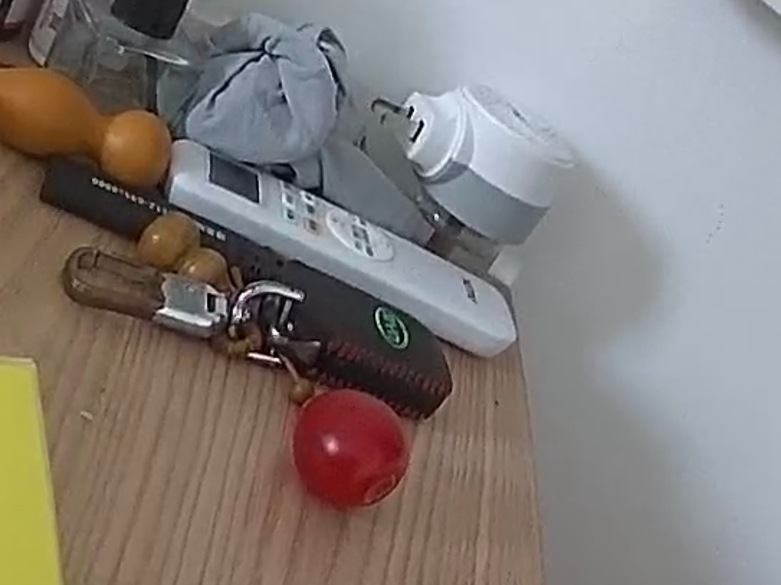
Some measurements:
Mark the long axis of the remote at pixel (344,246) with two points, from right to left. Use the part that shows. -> (516,335) and (167,162)
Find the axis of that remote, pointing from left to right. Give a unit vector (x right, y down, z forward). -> (0.83, 0.40, 0.39)
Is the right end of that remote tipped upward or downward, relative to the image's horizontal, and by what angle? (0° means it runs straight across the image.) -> Downward by 26°.
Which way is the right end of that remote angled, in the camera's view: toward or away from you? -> Away from me.
